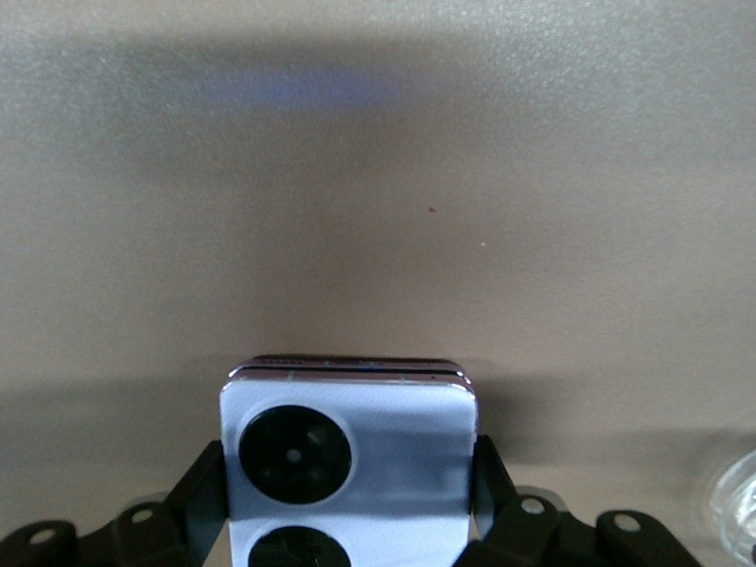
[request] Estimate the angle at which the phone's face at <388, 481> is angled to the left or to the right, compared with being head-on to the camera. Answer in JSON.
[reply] {"direction": "right", "degrees": 4}
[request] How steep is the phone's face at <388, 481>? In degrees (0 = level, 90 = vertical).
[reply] 13 degrees
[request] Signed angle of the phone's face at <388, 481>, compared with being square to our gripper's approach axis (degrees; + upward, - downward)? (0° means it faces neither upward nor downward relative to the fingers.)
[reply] -5
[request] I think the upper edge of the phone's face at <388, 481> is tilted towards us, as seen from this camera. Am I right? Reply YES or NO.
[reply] YES
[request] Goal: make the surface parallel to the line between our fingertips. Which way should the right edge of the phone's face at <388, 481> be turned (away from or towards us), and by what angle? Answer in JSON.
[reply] {"turn": "towards", "degrees": 2}
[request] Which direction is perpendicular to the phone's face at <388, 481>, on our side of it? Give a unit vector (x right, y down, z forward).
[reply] [0.03, 0.20, -0.98]
